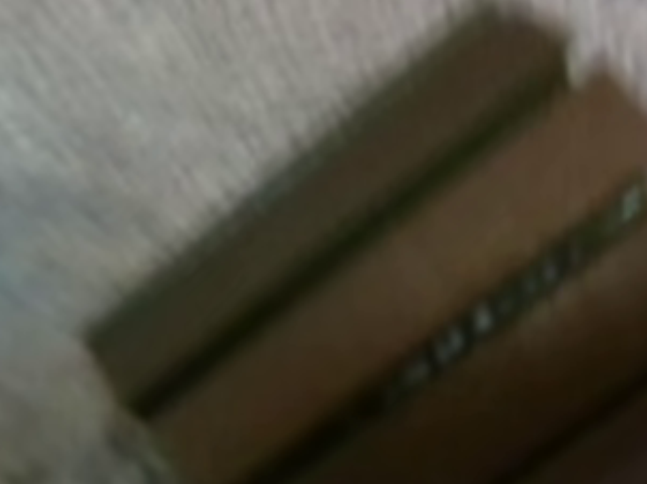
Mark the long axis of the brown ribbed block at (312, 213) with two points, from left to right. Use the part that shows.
(106, 381) and (546, 21)

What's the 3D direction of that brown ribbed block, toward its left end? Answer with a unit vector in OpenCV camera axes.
x=-0.78, y=0.63, z=-0.04

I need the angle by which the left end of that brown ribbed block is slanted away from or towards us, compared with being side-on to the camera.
towards by 3 degrees

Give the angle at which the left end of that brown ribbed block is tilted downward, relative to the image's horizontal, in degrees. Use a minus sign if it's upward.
39

